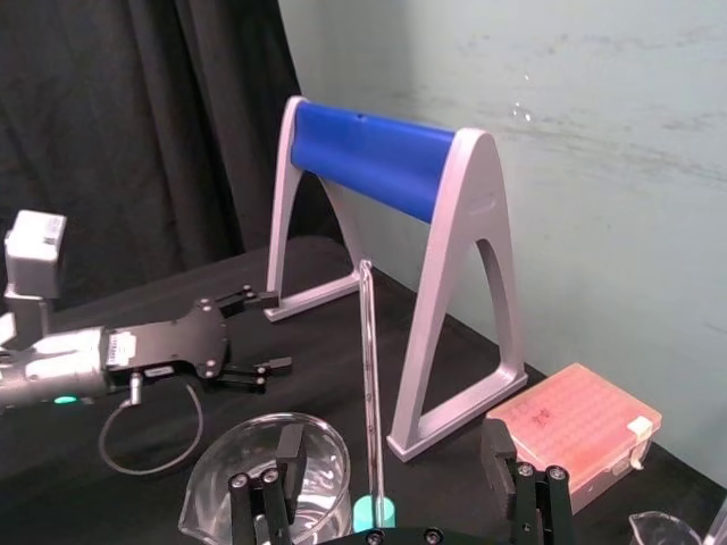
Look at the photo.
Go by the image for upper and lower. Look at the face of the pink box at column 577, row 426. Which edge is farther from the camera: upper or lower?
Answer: the upper edge
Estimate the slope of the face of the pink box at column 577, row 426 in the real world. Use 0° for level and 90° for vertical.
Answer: 0 degrees
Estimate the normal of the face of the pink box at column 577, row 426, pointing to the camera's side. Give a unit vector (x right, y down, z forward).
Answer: (-0.09, -0.87, -0.49)
